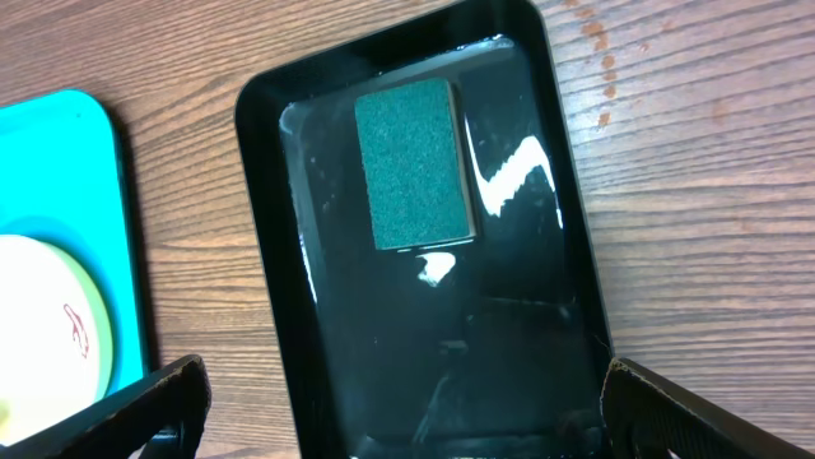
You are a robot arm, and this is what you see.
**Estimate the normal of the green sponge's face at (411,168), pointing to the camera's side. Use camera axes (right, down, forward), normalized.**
(-0.27, 0.05, -0.96)

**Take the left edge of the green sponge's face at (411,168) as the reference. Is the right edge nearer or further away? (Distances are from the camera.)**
nearer

